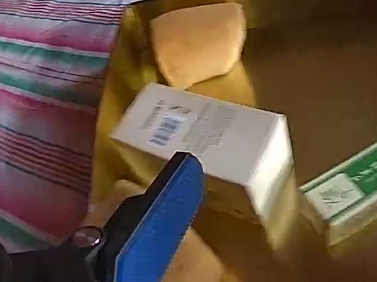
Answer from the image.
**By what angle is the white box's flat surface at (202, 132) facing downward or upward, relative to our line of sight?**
Upward by 38 deg

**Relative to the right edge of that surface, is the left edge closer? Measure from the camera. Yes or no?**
No

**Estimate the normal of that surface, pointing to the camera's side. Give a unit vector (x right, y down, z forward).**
(-0.28, -0.58, -0.77)

